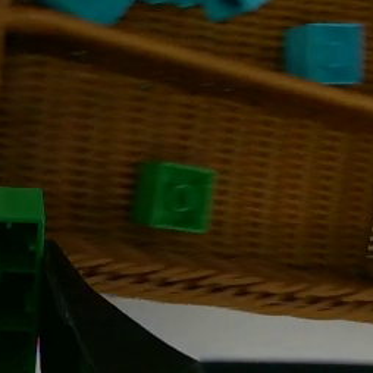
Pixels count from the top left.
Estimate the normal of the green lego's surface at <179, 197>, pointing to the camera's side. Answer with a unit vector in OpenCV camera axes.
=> (0.52, 0.08, -0.85)
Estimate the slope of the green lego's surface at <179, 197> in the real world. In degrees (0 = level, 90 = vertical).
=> 1°
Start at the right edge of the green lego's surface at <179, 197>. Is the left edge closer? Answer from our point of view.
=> Yep
